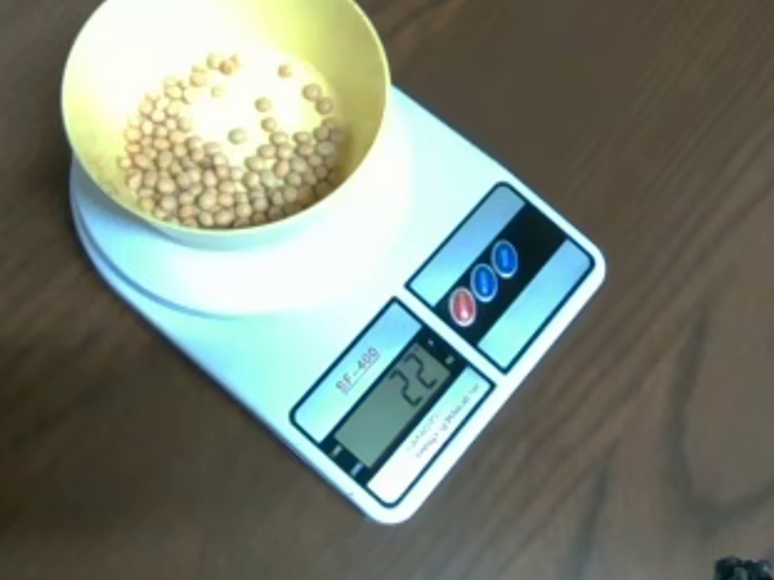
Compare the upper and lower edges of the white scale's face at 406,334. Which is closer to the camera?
the lower edge
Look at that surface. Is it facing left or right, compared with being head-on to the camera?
right
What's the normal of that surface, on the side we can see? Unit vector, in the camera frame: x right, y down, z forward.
(0.17, -0.31, -0.94)
